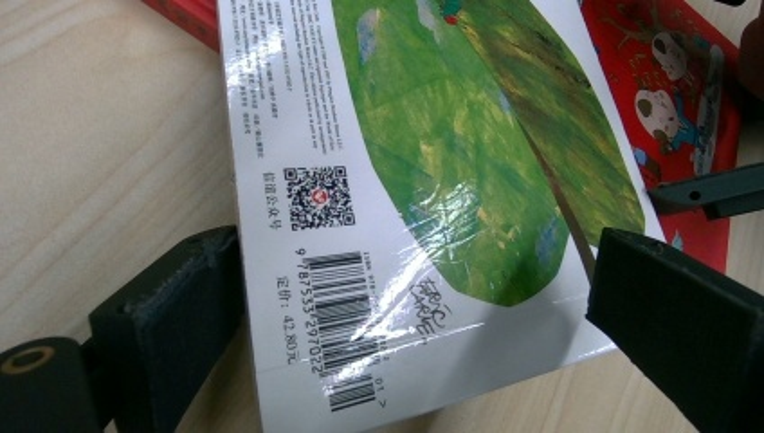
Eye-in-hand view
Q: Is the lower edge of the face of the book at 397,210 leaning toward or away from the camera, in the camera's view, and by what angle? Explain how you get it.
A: Normal (right, down, forward): (0.30, -0.23, -0.93)
Result: 15° toward the camera
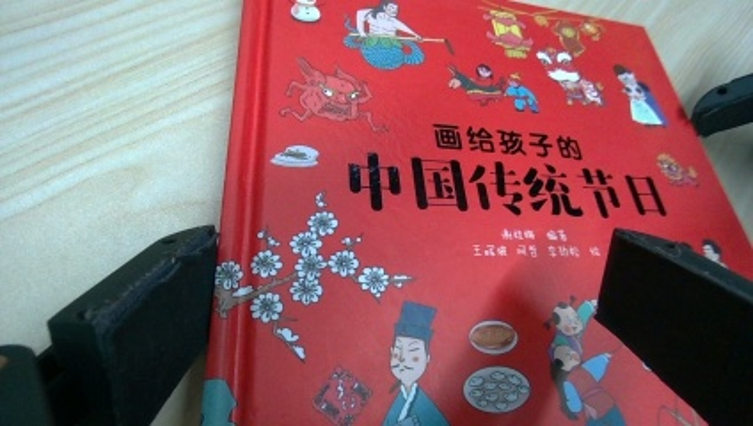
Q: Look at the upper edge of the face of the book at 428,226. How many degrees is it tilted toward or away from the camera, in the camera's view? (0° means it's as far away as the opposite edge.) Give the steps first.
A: Normal (right, down, forward): (0.22, -0.41, -0.89)
Result: 24° away from the camera
